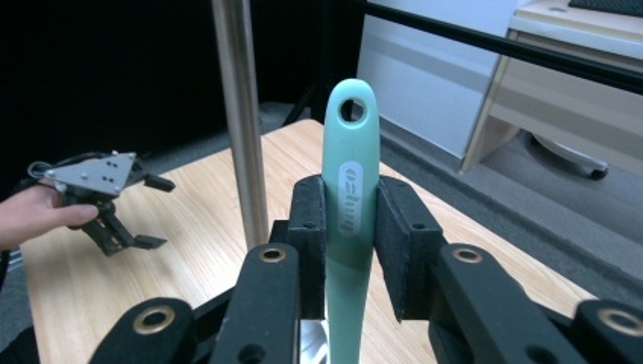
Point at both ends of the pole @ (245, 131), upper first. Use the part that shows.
(231, 0) and (258, 247)
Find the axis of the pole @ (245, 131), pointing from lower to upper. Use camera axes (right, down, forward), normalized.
x=0.06, y=-0.73, z=-0.68
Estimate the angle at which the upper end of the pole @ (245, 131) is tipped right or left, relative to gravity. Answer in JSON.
{"direction": "right", "degrees": 1}
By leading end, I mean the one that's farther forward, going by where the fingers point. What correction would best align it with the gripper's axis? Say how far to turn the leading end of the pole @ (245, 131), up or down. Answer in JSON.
{"turn": "up", "degrees": 65}
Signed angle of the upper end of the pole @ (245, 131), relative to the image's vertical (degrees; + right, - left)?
-6
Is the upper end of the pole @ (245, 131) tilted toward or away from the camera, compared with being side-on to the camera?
Toward.
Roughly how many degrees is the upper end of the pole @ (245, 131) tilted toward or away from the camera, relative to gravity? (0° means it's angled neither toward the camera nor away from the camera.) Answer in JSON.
{"direction": "toward", "degrees": 5}
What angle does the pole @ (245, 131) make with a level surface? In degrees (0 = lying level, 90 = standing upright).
85 degrees.
